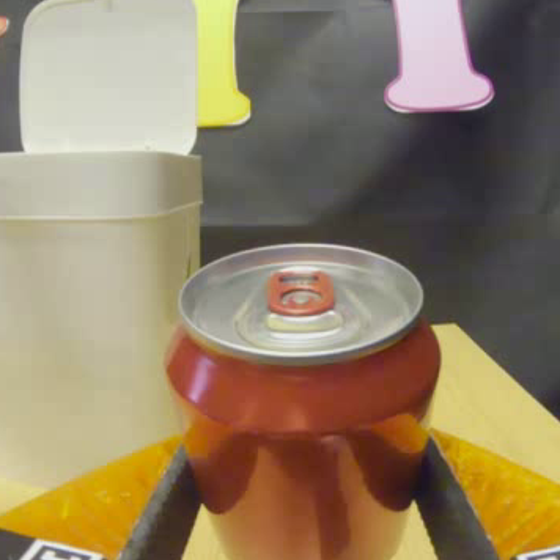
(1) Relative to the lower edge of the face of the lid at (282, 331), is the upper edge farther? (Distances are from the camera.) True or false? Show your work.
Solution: Normal (right, down, forward): (-0.03, -0.84, -0.53)
Result: true
